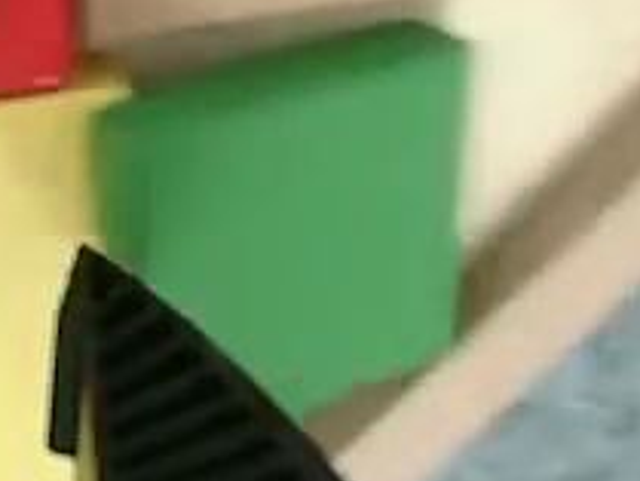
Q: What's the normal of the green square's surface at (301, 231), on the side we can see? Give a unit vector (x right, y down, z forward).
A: [0.38, 0.55, -0.74]
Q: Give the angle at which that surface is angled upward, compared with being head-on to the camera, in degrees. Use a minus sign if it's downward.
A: -36
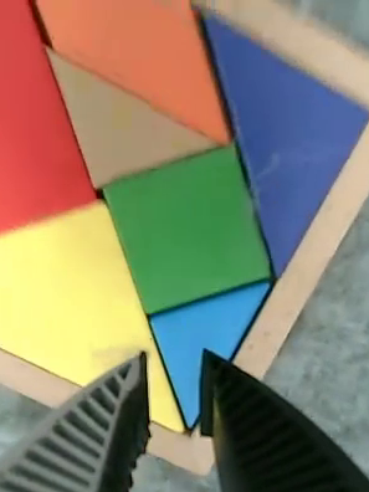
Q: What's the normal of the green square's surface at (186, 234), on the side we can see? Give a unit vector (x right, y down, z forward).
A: [-0.02, 0.18, -0.98]
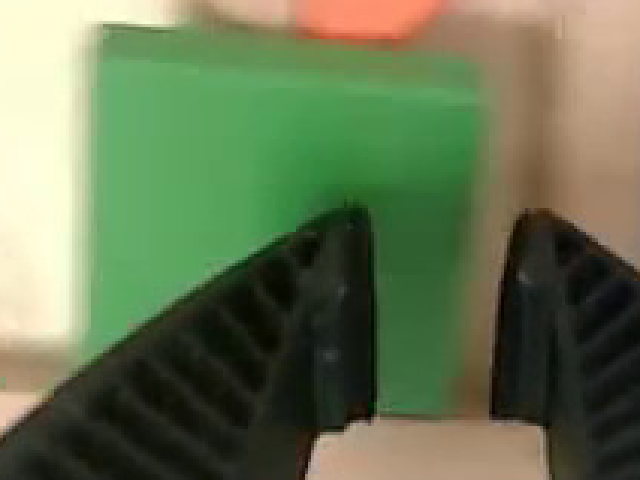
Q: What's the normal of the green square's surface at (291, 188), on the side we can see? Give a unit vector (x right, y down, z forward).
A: [0.03, 0.34, -0.94]
